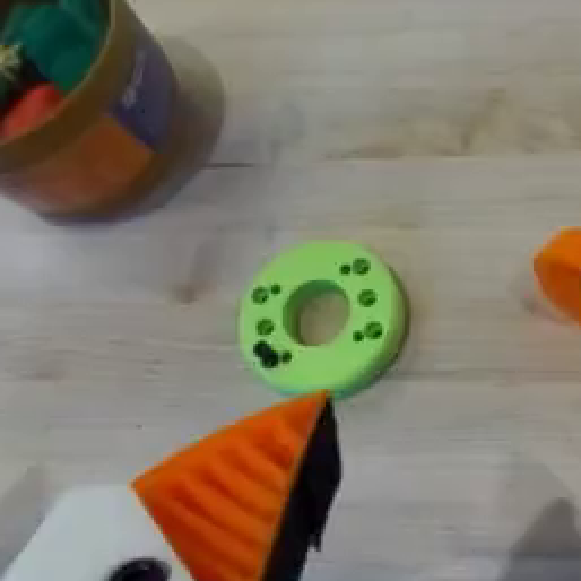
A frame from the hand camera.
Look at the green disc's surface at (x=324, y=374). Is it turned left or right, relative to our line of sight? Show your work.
Normal (right, down, forward): x=-0.38, y=-0.36, z=-0.85
Result: Left
